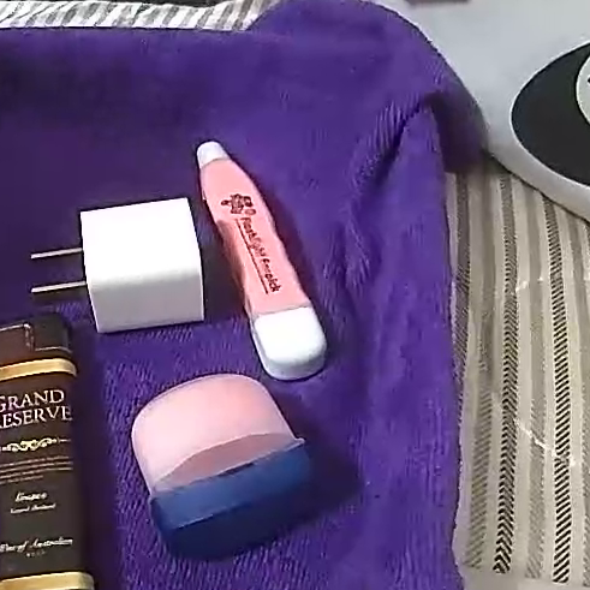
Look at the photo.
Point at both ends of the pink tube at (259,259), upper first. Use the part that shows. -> (208,142) and (306,377)
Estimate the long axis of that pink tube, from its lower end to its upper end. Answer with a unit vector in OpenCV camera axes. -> [-0.30, -0.72, 0.62]
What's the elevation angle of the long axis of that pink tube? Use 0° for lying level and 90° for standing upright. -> 1°
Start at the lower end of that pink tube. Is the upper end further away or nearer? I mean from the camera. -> further away
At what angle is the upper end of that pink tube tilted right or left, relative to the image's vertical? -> left by 23°
